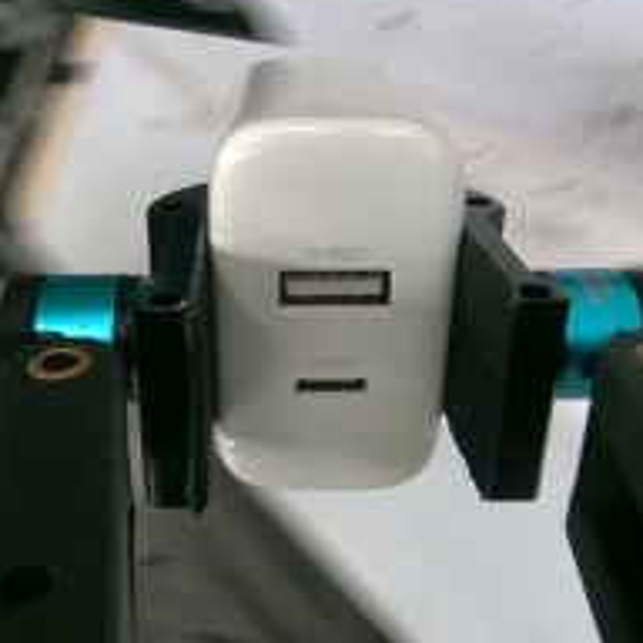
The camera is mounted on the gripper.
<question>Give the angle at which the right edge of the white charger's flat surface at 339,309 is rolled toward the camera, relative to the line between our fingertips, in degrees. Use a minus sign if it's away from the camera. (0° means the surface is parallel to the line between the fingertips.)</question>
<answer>1</answer>
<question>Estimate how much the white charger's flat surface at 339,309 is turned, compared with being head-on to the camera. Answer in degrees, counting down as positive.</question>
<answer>23</answer>
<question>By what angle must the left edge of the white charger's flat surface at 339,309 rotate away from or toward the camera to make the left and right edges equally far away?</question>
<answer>Turn it away from the camera by 6°</answer>
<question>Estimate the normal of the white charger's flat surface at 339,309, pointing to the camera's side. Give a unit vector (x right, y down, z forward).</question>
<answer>[0.08, 0.40, -0.91]</answer>
